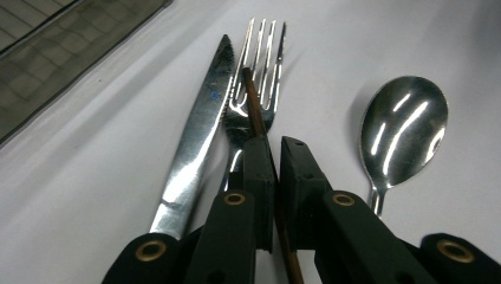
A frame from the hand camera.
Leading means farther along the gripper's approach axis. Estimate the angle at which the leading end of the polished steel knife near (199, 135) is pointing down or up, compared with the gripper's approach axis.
47° up
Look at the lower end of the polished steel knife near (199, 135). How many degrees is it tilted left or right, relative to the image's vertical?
19° left
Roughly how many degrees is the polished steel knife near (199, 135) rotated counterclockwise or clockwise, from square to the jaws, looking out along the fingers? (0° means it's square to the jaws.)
17° clockwise
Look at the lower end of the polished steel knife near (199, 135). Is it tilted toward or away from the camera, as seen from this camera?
Toward the camera
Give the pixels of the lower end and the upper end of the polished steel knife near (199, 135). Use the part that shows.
(165, 235) and (233, 37)
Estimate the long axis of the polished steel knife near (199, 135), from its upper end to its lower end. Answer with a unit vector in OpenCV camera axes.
[-0.22, 0.89, -0.40]
